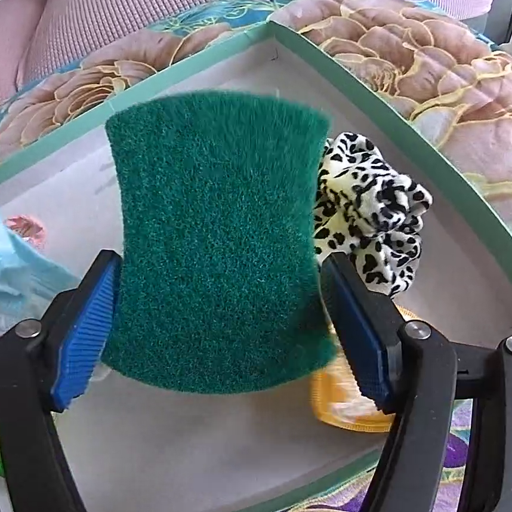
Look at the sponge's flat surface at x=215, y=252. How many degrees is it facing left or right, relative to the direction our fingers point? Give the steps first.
Normal (right, down, forward): [0.08, 0.00, -1.00]
Fingers: [-0.09, -0.50, 0.86]
Result: 1° left

